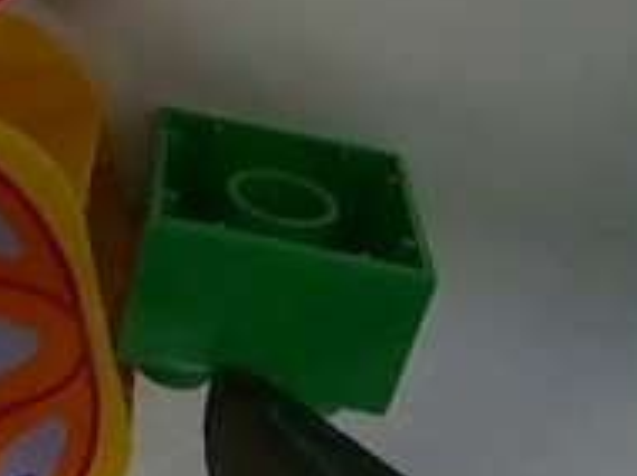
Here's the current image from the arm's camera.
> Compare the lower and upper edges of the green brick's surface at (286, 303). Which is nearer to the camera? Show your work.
Normal (right, down, forward): (0.08, 0.45, -0.89)
Result: The upper edge
